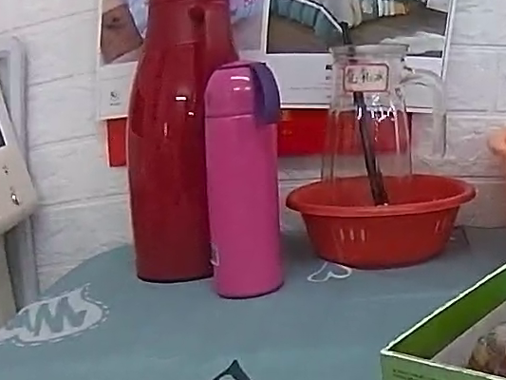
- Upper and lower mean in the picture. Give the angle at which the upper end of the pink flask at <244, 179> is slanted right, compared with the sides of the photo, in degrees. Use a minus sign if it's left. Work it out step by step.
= Ends: upper <243, 60>; lower <252, 297>
Result: -2
